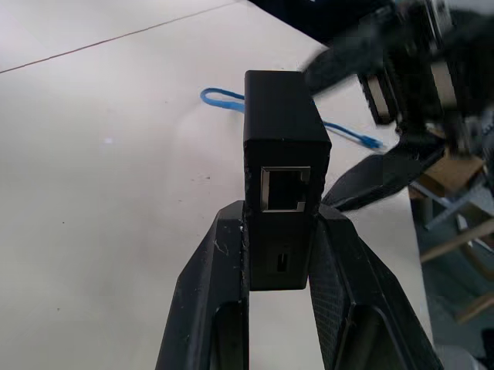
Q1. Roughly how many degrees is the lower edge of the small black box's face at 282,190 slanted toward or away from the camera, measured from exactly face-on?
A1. 29° away

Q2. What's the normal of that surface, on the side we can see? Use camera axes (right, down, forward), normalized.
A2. [0.00, 0.47, -0.88]

